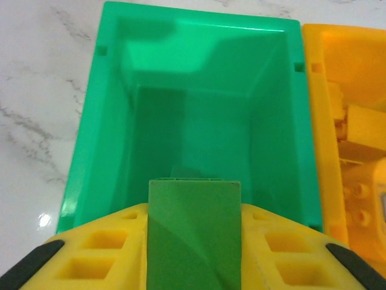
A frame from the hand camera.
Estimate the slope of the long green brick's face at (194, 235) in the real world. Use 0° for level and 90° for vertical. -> 10°
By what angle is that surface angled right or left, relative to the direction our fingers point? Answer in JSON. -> {"direction": "right", "degrees": 2}
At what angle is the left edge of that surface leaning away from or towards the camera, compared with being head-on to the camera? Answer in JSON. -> {"direction": "towards", "degrees": 1}
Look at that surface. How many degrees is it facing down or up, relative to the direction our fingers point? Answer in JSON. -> {"direction": "up", "degrees": 37}
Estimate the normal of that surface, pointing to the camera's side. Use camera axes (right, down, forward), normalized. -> (0.02, -0.12, -0.99)
